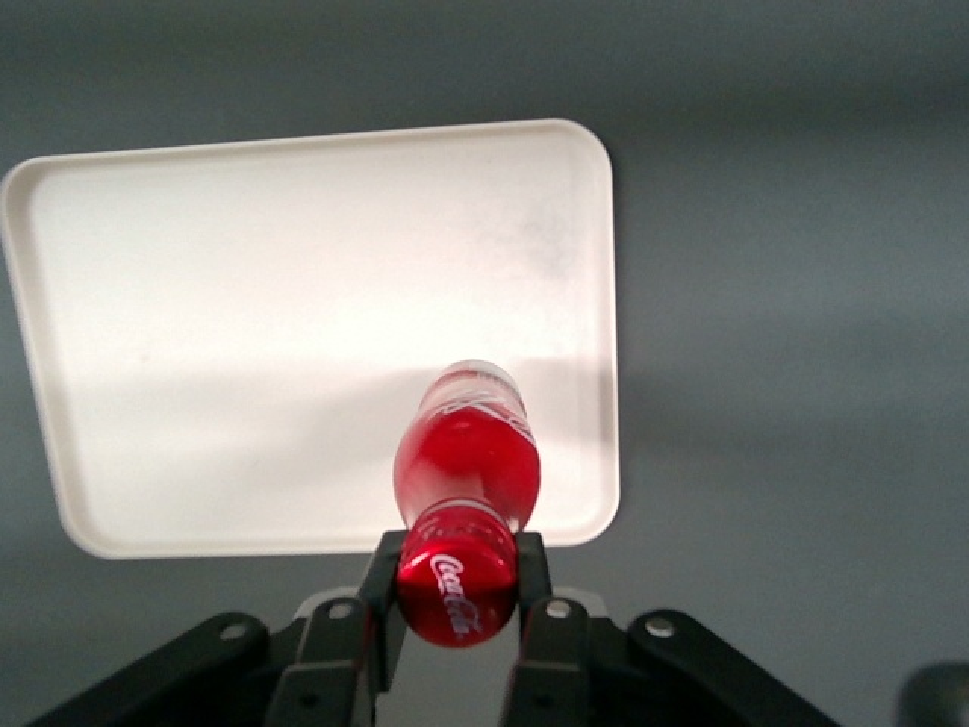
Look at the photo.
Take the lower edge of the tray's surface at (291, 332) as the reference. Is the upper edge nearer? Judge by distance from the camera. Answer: yes
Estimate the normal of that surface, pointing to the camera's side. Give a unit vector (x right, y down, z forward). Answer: [-0.05, 0.18, -0.98]
